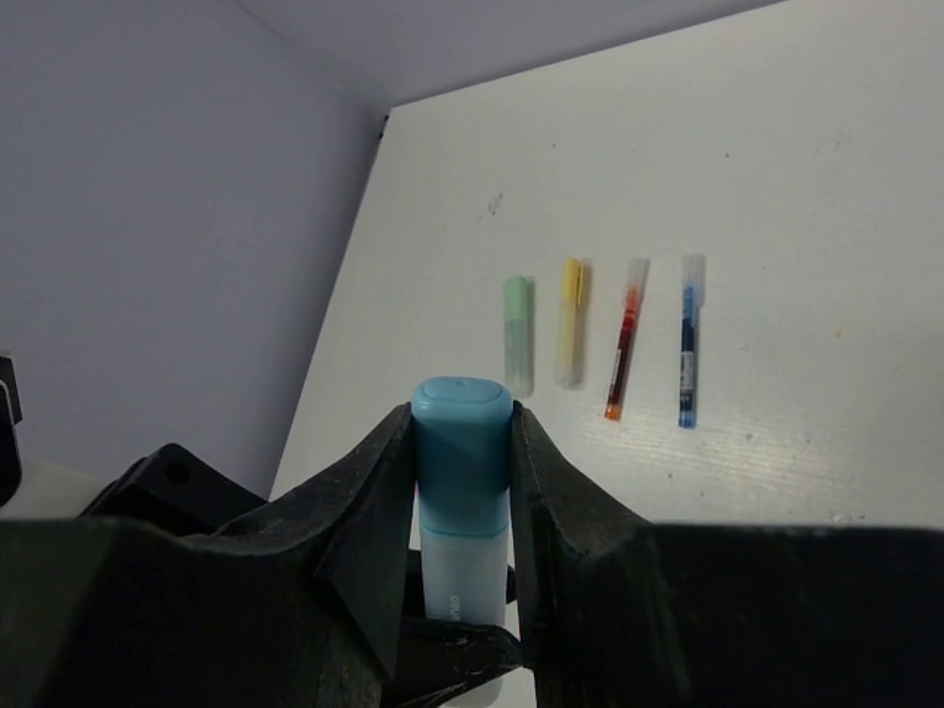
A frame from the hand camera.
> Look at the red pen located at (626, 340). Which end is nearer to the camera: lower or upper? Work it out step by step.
Ends: upper (640, 259); lower (611, 419)
Axis, lower to upper (right, down, forward): (0.23, -0.95, 0.20)
Result: Lower.
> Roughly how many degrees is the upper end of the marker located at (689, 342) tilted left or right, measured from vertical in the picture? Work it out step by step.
Ends: upper (693, 255); lower (685, 428)
Result: 3° right.
